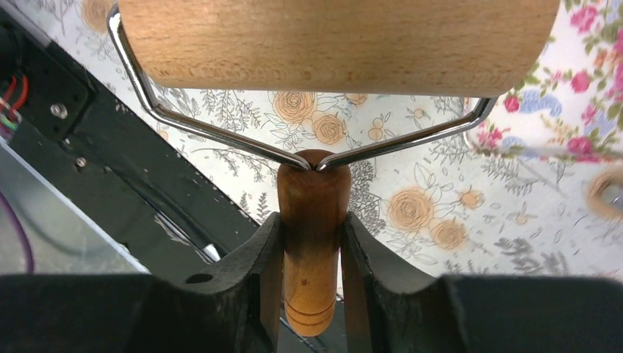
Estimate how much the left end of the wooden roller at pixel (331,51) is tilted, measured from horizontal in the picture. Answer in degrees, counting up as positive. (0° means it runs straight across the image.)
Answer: 1
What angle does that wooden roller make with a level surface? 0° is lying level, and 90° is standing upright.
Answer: 6°
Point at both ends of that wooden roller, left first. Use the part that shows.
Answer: (127,49) and (545,55)
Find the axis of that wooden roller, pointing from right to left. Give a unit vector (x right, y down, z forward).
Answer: [-1.00, -0.02, 0.03]
